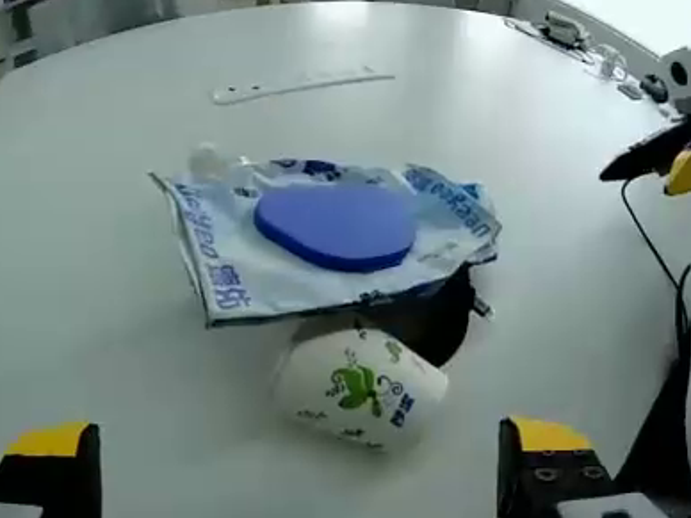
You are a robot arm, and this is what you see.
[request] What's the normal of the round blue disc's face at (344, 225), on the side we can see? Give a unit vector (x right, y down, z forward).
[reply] [0.30, -0.72, -0.63]
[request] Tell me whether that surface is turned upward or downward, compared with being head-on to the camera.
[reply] Up.
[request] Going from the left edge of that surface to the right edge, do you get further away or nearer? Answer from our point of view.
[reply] Further away.
